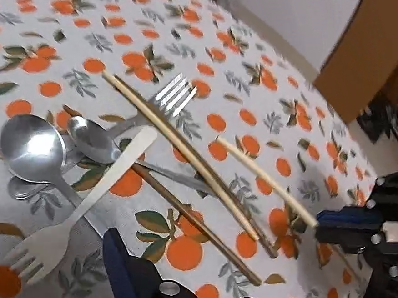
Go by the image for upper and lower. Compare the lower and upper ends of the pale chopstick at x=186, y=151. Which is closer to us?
Lower.
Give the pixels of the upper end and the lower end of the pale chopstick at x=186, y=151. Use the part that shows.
x=104, y=70 and x=258, y=240
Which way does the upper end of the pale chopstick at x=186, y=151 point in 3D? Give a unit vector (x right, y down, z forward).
(-0.69, -0.72, 0.11)
